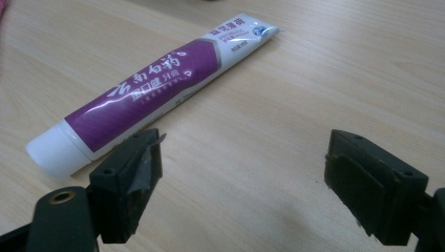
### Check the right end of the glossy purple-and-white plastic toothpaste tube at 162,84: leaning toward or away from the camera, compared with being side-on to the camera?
away from the camera

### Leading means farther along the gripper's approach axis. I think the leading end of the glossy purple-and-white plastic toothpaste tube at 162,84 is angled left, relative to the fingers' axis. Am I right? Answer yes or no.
no

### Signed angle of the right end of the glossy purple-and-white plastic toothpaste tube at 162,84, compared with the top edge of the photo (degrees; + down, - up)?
-33

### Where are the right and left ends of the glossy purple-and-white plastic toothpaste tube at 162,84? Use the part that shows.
271,15 and 38,164

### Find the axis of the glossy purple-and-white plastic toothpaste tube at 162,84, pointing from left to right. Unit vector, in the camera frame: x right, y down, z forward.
(0.70, -0.59, 0.41)

